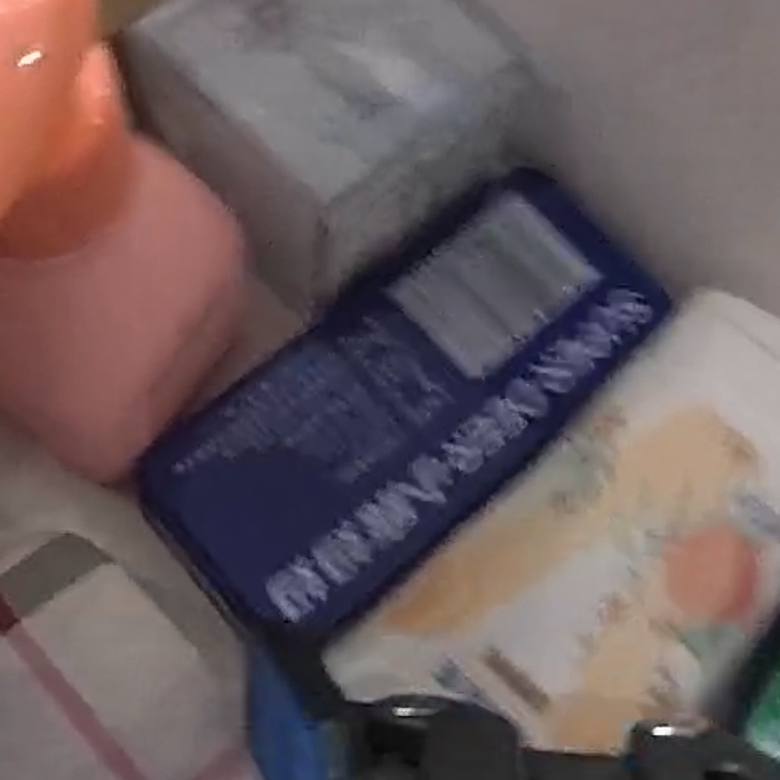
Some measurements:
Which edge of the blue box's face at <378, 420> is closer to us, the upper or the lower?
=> Lower
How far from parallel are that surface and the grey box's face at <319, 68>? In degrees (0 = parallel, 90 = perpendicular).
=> 6°
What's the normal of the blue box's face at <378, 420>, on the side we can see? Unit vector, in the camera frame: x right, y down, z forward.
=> x=0.07, y=-0.35, z=-0.94
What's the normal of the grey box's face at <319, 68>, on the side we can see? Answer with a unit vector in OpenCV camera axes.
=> x=0.11, y=-0.25, z=-0.96
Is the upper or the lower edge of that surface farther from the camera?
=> Upper
